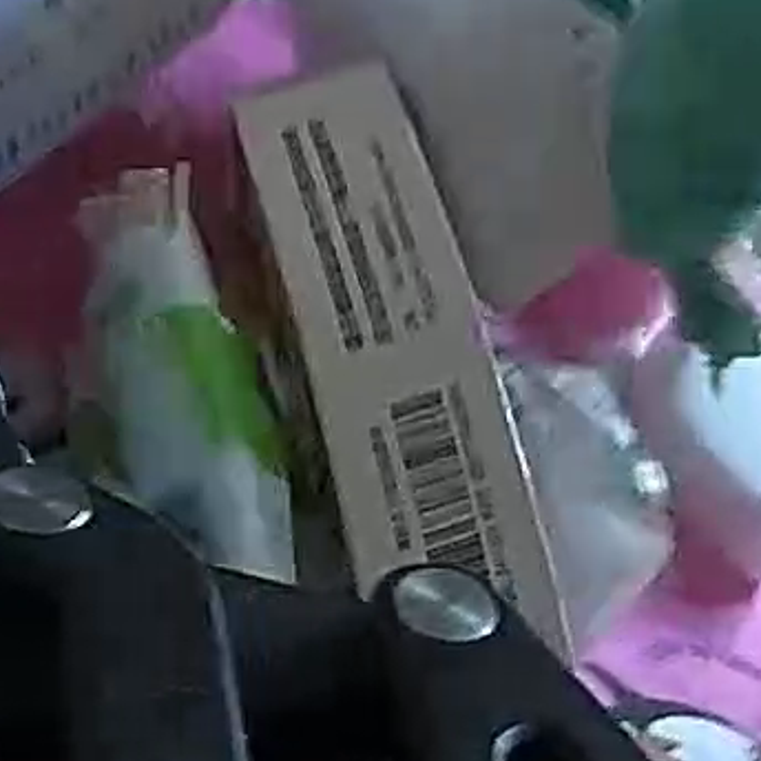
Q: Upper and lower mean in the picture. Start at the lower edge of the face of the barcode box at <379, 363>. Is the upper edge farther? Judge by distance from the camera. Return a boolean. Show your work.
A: Normal (right, down, forward): x=0.05, y=-0.33, z=-0.94
Result: true
